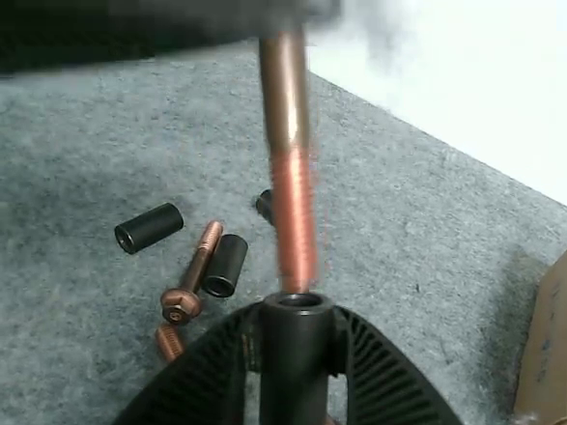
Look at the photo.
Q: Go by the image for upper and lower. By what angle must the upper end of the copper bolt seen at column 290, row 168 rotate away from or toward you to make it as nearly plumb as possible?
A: Turn it 35 degrees toward me
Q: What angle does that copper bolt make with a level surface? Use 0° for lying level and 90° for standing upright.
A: 51 degrees
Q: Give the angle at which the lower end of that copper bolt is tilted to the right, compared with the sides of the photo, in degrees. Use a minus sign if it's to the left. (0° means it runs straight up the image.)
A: 4
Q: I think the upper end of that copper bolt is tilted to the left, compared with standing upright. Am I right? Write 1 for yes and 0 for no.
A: 1
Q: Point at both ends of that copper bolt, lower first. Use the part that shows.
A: column 300, row 292 and column 280, row 32
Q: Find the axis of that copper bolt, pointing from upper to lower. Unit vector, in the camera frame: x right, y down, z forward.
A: [0.08, 0.99, 0.09]
